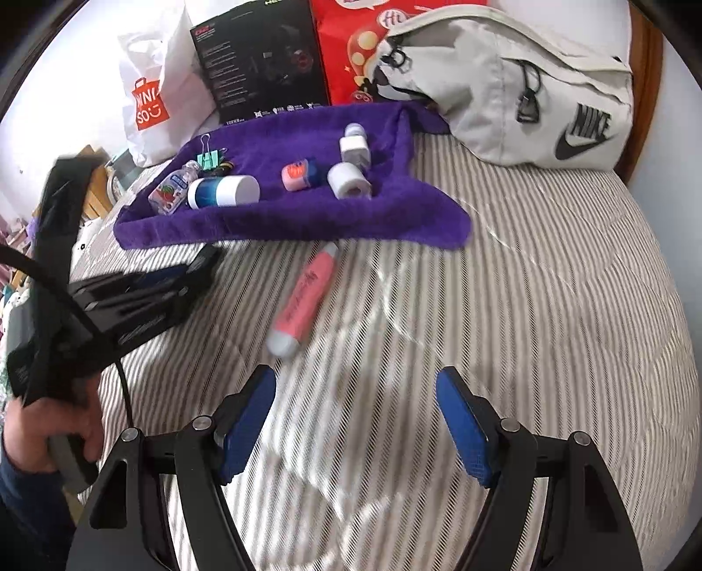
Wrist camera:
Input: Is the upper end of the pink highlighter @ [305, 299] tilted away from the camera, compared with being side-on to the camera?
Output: yes
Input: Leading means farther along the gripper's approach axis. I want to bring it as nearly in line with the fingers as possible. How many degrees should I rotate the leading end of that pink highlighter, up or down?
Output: turn it down by 47°
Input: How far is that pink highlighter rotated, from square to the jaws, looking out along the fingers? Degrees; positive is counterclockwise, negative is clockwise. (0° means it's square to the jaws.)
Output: -26
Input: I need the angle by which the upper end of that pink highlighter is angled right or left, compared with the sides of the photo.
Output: right by 26°
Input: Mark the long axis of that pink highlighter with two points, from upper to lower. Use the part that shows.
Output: [334, 243] and [277, 357]
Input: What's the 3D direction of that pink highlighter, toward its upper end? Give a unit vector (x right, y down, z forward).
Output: (0.34, -0.81, 0.48)
